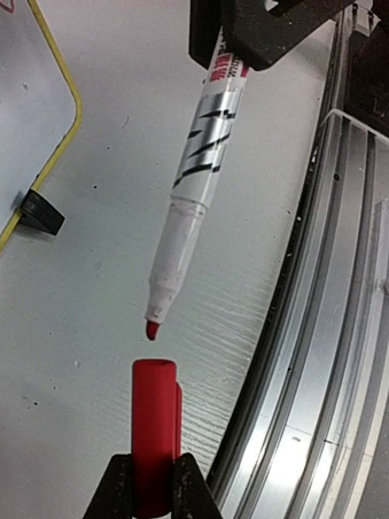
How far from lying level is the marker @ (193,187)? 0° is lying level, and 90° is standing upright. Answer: 25°.
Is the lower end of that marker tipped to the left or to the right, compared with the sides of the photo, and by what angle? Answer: 16° to the left.
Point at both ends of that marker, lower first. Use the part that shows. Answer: (149,339) and (236,35)
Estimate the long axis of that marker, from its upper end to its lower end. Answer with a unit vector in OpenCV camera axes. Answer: (-0.28, 0.96, -0.06)
